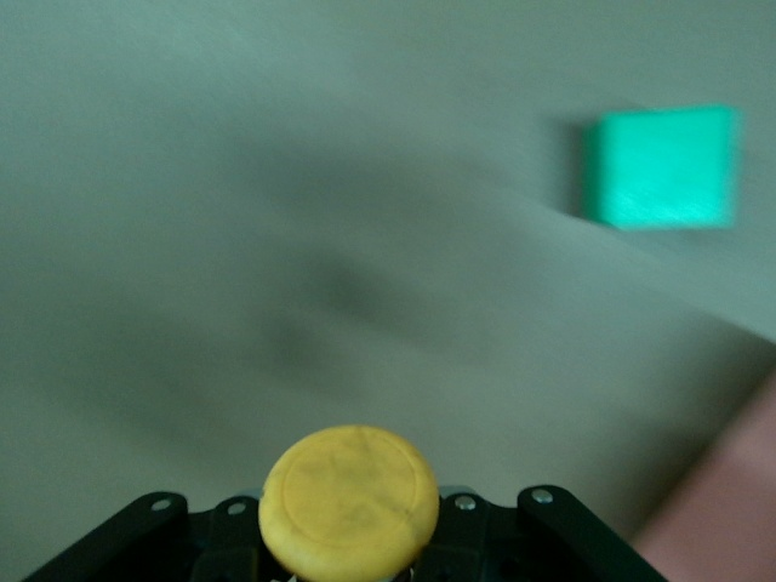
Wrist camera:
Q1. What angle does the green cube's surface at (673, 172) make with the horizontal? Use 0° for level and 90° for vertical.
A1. 0 degrees

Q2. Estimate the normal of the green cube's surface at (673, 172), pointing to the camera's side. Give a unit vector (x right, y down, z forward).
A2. (-0.19, 0.20, -0.96)

